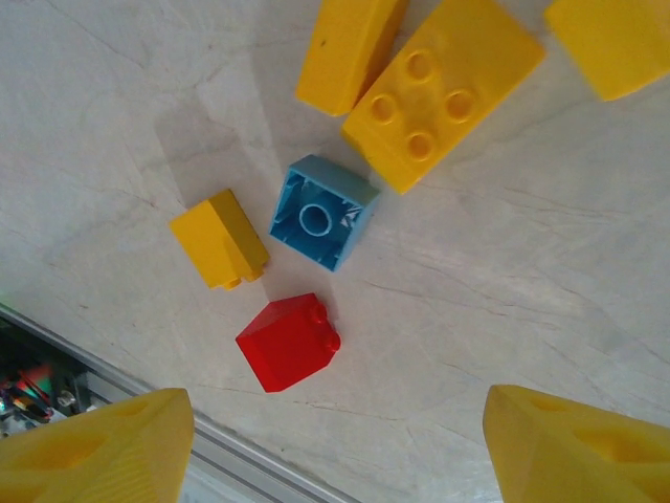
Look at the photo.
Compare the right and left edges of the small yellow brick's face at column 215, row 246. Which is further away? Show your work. Normal (right, down, forward): x=-0.38, y=0.43, z=-0.82
Result: left
